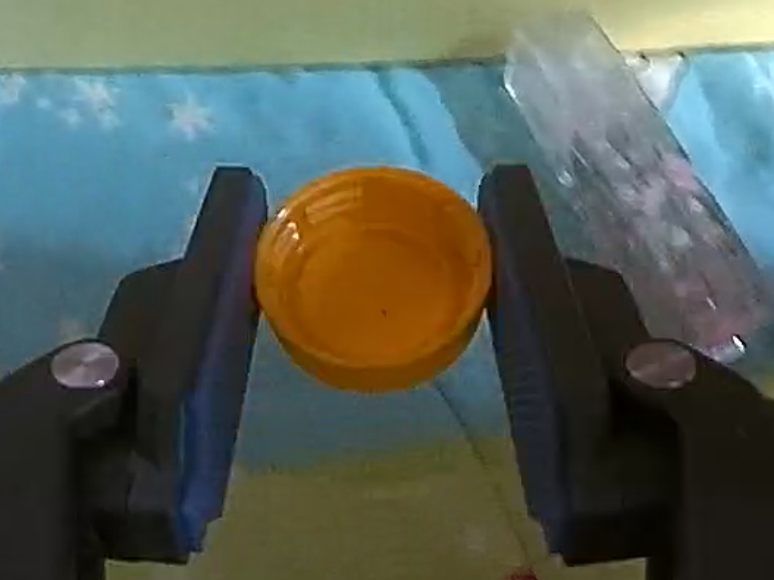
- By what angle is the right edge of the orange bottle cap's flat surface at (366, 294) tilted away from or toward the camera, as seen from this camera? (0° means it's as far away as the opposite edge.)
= away by 3°
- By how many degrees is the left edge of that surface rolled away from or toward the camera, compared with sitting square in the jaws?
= toward by 2°
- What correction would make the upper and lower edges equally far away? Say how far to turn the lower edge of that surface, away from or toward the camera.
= turn it away from the camera by 25°
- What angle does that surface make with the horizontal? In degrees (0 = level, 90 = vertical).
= 3°
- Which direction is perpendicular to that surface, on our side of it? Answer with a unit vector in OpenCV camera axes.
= [0.06, -0.43, -0.90]
